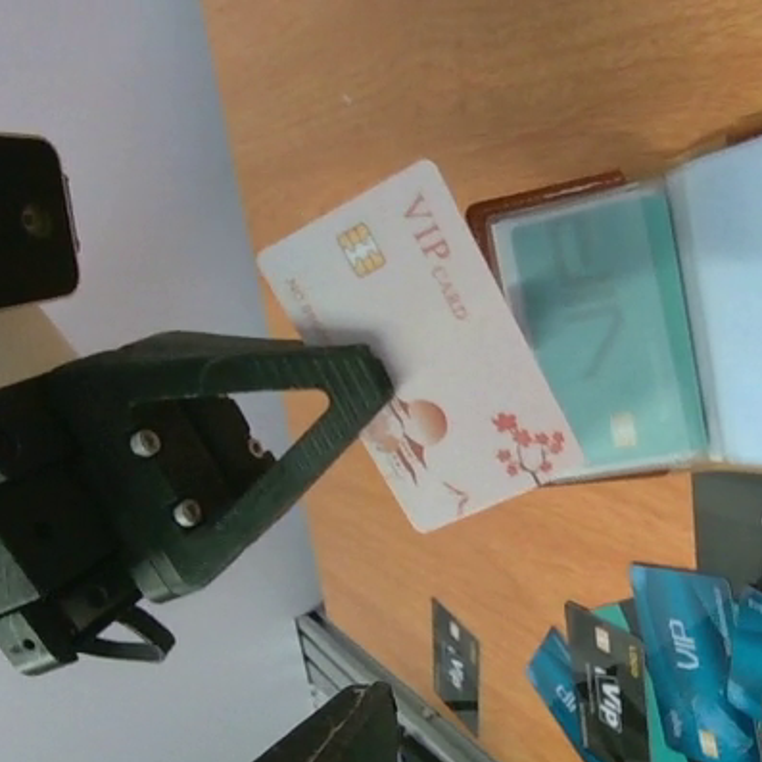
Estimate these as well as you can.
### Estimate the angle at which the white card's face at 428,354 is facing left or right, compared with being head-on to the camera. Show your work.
Normal (right, down, forward): (-0.36, 0.25, -0.90)
Result: 18° left

